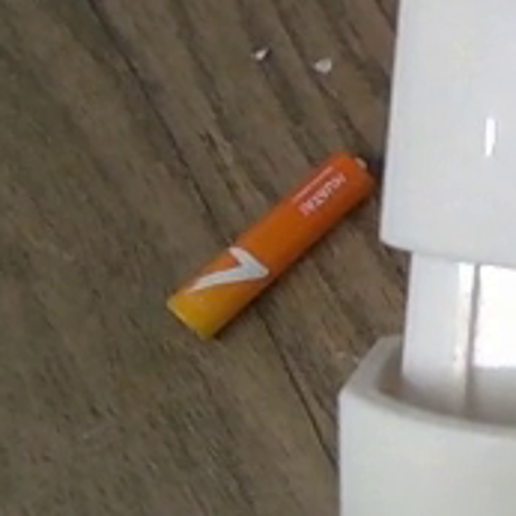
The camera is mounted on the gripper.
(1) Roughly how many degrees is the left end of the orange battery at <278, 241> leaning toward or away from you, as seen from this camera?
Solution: Toward by 2 degrees.
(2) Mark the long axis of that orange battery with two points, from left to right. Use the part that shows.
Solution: <188, 323> and <364, 164>
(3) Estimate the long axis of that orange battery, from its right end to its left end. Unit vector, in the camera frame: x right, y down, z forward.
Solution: (-0.71, 0.70, -0.02)
